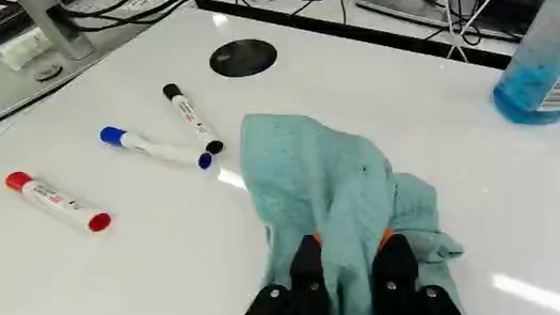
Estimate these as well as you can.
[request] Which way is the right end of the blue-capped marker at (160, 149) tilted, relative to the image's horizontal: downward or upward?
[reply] Down.
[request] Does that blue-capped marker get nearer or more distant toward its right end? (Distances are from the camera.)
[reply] Nearer.
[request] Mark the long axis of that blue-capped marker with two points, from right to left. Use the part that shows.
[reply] (211, 162) and (100, 133)
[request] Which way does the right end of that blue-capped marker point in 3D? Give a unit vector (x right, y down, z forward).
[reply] x=0.88, y=0.21, z=-0.43
